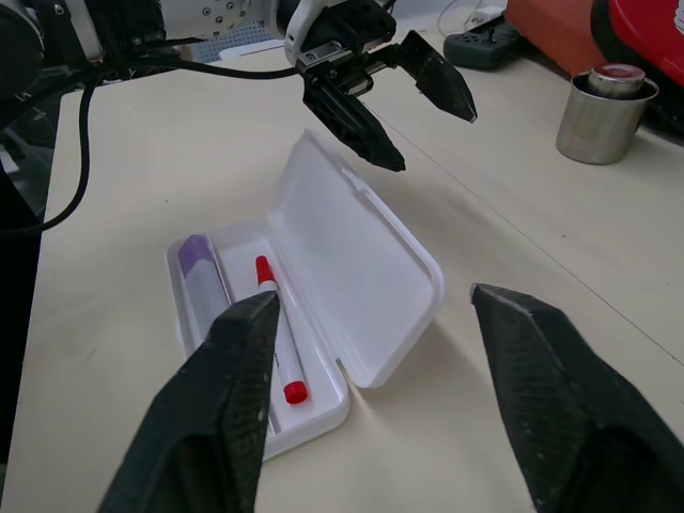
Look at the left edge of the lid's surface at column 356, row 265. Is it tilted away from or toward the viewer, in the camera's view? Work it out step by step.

Normal (right, down, forward): x=-0.80, y=-0.11, z=-0.58
Result: away

